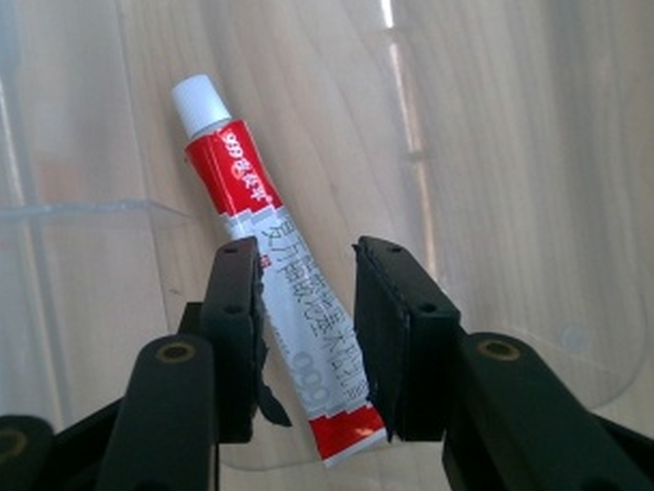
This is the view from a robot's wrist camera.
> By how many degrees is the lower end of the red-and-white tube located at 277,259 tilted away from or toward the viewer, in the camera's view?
Away by 12°
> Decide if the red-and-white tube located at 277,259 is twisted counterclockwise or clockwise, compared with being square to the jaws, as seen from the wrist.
CCW
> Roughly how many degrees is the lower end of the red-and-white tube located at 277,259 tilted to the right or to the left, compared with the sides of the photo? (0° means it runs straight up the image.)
Right by 25°
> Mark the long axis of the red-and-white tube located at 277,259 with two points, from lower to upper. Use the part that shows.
366,447 and 190,77
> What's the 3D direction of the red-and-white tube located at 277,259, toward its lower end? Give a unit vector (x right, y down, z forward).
x=0.41, y=0.89, z=0.19
